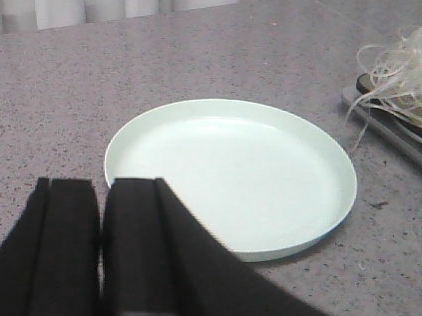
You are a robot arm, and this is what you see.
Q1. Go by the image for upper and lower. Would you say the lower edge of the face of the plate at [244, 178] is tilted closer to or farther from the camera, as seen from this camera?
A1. Closer.

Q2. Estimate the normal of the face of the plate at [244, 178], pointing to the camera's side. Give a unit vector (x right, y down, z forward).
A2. [0.04, -0.79, -0.61]

